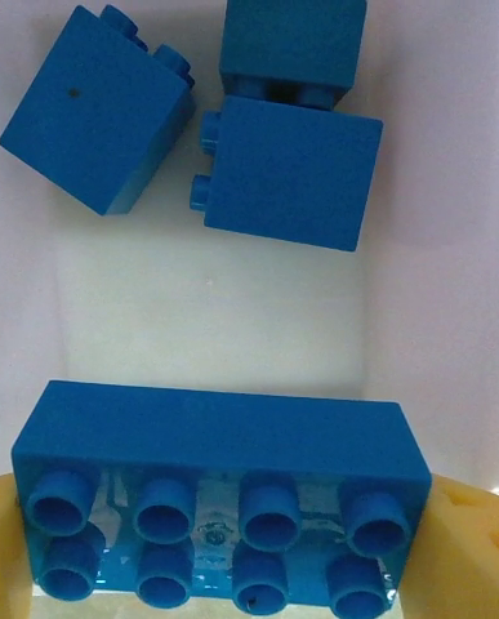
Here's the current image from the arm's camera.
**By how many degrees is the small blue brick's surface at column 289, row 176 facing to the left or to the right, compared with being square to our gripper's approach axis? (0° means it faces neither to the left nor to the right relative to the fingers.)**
left by 3°

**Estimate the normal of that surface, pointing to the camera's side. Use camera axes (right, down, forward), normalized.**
[0.01, 0.23, -0.97]

